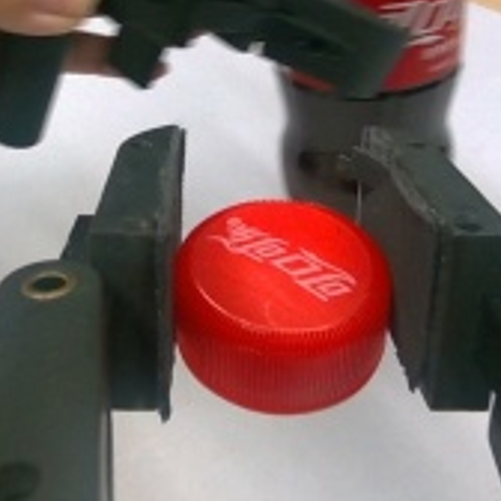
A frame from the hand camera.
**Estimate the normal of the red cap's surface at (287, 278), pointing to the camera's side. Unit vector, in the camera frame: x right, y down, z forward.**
[0.07, -0.69, -0.72]

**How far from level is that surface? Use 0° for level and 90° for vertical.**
8 degrees.

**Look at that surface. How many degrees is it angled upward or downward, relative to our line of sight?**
42 degrees up.

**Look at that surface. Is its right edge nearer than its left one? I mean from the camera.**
No.

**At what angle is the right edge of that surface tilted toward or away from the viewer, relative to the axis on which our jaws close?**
2 degrees away.

